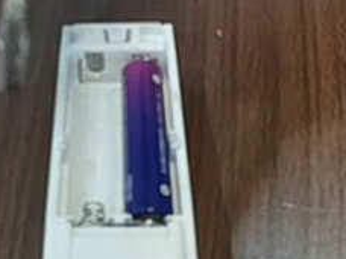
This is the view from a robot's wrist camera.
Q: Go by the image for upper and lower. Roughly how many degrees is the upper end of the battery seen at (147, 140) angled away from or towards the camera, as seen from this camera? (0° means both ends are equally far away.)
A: 37 degrees away
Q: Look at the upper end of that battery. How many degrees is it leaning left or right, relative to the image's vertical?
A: 4 degrees left
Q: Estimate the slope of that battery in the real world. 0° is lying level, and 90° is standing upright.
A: 5 degrees
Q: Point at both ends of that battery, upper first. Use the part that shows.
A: (141, 57) and (152, 222)
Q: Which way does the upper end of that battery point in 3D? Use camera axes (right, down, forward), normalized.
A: [-0.09, -0.79, 0.60]
